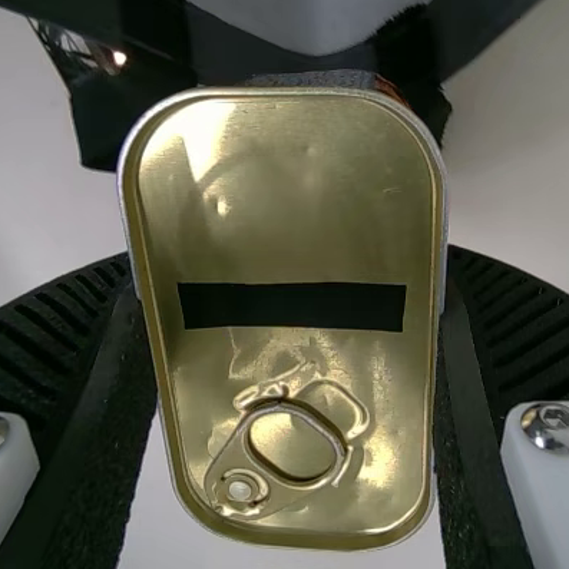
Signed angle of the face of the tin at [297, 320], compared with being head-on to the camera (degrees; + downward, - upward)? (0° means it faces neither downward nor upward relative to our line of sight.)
25
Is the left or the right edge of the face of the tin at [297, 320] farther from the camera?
the left edge
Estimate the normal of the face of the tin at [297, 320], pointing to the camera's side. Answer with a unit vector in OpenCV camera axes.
x=-0.15, y=0.36, z=-0.92
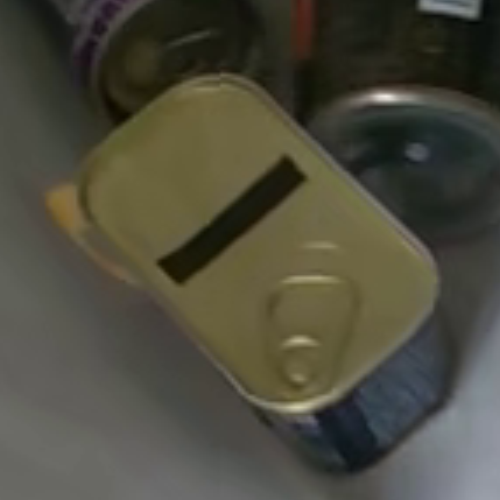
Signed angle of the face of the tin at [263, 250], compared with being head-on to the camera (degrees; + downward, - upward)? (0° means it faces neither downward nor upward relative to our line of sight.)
-33
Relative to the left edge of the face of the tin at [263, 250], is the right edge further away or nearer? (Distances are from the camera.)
nearer
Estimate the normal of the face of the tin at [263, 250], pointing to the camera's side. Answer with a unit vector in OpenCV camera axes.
x=-0.30, y=-0.53, z=-0.79
